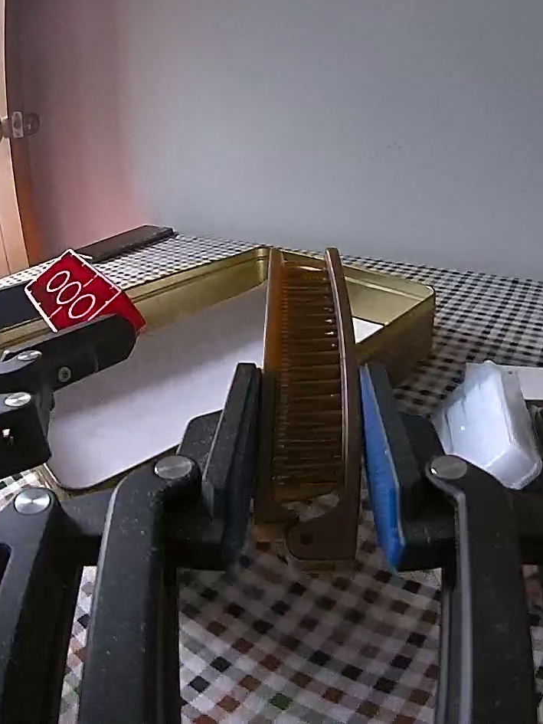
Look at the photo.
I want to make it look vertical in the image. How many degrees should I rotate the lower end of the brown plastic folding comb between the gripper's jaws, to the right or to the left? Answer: turn it 1 deg left
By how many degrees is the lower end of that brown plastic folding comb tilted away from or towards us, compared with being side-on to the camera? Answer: 30 deg towards
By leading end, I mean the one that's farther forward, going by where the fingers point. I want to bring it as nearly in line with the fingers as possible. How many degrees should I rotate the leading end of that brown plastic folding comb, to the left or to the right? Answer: 0 deg
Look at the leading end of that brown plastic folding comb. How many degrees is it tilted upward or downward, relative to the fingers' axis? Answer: 30 deg up
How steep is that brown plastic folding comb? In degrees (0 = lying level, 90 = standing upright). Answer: 27 deg
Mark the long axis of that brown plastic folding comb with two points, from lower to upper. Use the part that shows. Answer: <311, 569> and <307, 248>
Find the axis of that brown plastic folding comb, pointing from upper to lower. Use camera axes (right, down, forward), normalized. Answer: x=-0.04, y=0.84, z=-0.53
